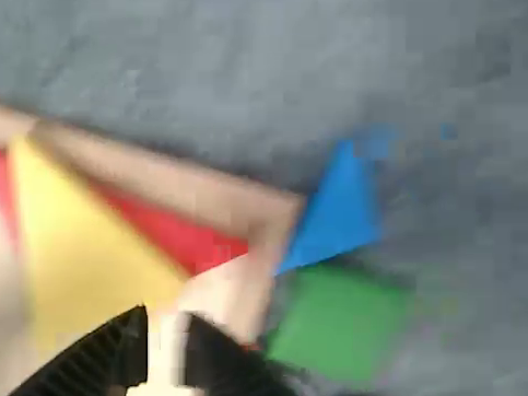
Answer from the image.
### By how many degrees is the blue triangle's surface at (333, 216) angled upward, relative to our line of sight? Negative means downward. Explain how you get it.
Normal (right, down, forward): (0.10, 0.16, -0.98)
Result: -11

